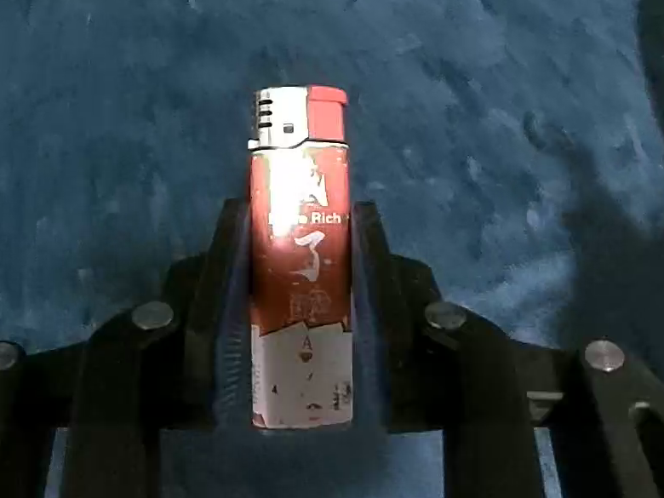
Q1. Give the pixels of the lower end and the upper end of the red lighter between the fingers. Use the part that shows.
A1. (302, 430) and (301, 85)

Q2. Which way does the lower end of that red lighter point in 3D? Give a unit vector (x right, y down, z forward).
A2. x=0.01, y=1.00, z=0.03

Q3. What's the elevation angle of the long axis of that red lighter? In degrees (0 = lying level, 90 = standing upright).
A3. 9°

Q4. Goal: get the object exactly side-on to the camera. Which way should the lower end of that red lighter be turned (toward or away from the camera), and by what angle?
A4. Turn it 3° toward the camera

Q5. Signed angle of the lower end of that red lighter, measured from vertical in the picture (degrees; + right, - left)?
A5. 0

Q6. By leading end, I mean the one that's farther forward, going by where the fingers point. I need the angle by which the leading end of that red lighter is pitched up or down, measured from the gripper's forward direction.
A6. 59° up

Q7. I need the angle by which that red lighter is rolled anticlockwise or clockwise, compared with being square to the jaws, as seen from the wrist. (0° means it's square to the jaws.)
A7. 0°

